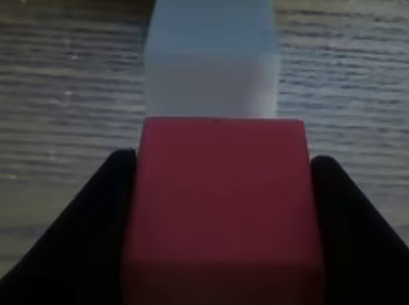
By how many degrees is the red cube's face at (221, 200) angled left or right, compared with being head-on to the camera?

right by 3°

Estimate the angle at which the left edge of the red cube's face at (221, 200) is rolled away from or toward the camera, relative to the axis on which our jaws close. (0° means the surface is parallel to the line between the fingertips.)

toward the camera by 3°

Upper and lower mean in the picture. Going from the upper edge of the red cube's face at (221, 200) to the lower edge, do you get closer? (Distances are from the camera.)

yep

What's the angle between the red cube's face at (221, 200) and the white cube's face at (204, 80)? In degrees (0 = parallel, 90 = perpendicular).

73°

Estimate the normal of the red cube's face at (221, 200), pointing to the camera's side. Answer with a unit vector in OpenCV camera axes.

[0.02, -0.69, -0.72]

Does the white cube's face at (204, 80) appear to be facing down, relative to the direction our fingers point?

nope

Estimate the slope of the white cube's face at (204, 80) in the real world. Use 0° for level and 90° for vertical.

10°

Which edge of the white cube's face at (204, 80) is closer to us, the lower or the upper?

the upper edge

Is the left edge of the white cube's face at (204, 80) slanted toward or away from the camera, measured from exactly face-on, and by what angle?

away from the camera by 3°

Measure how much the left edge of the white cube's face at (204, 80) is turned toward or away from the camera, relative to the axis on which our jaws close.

toward the camera by 2°

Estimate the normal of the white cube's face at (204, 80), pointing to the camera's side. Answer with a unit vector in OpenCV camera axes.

[-0.04, 0.48, -0.88]

